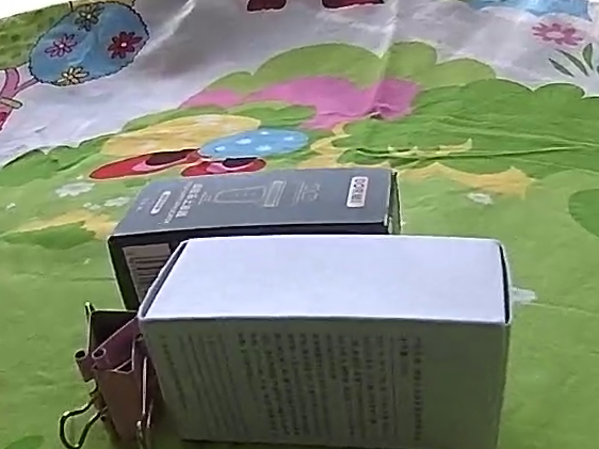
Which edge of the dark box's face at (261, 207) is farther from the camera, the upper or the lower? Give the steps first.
Normal (right, down, forward): (-0.12, -0.86, -0.50)
Result: The upper edge.
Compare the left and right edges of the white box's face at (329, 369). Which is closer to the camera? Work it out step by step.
Normal (right, down, forward): (-0.18, 0.45, -0.87)
Result: The right edge.
